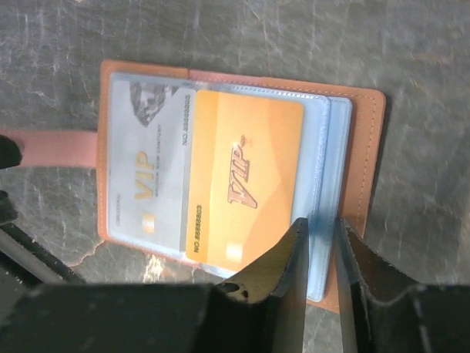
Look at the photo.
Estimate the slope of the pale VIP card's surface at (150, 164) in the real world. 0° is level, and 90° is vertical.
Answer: 2 deg
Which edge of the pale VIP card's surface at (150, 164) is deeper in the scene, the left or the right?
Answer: left
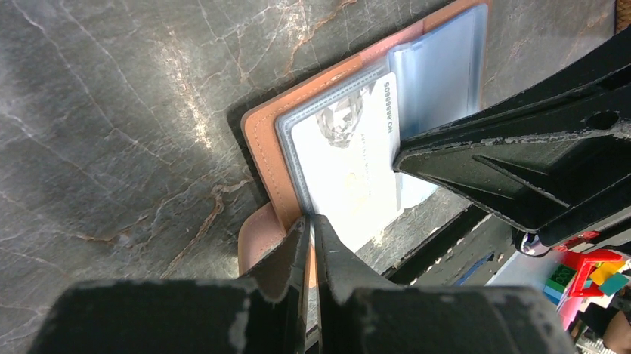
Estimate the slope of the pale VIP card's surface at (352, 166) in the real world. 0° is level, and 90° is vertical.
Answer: 3 deg
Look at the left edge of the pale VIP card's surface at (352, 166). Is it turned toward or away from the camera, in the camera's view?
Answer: toward
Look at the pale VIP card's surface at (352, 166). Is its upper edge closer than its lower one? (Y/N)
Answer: Y
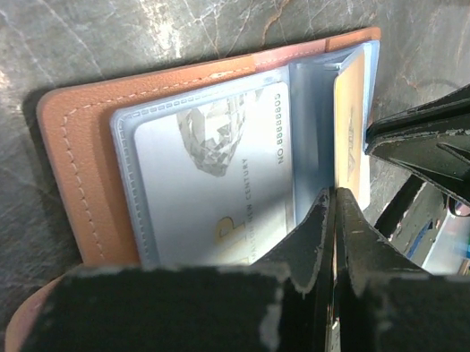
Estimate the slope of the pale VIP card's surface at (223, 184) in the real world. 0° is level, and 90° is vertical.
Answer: 1 deg
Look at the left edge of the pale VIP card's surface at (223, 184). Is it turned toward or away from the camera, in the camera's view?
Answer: toward
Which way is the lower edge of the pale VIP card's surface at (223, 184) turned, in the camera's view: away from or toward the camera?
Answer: away
